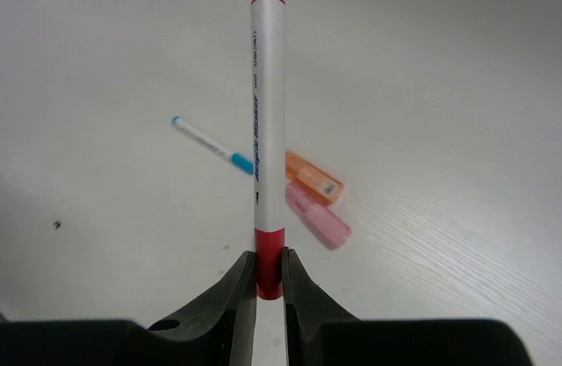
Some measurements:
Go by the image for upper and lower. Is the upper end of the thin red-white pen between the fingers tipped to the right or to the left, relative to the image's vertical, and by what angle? 0°
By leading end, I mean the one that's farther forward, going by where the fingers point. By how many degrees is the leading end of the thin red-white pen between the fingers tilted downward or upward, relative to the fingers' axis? 49° up
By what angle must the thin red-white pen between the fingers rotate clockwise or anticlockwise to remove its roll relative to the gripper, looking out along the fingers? turn it 1° anticlockwise
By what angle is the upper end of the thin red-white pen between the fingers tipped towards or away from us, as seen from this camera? 0°
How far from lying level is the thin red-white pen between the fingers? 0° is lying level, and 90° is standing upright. 24°
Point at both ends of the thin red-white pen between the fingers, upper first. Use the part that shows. (268, 0) and (269, 298)
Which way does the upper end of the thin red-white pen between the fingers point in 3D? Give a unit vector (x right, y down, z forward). [0.00, -1.00, -0.07]
